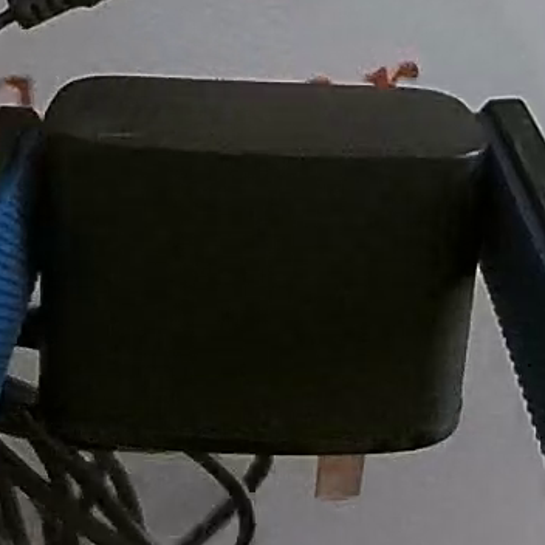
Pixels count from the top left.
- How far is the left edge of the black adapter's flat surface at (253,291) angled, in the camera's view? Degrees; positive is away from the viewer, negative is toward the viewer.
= 0
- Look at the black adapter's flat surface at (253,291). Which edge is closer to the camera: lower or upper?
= Upper.
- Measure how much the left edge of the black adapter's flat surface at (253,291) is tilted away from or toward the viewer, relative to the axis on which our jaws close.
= 0°.
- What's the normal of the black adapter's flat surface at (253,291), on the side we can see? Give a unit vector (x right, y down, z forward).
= x=0.02, y=0.29, z=-0.96
